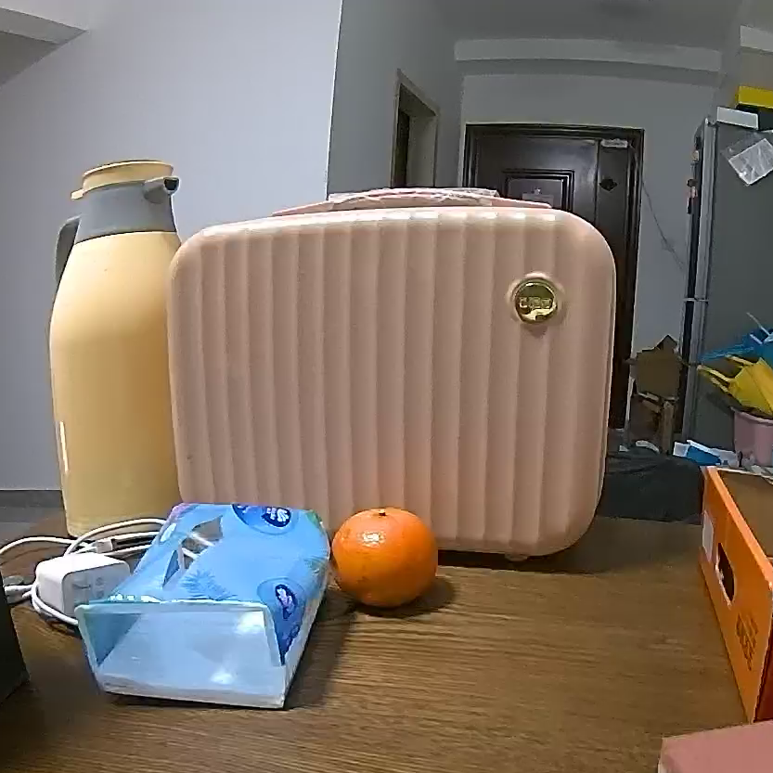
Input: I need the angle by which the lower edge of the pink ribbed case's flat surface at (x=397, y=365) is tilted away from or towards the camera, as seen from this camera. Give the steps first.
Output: Normal (right, down, forward): x=-0.26, y=0.13, z=-0.96
Result: 6 degrees away
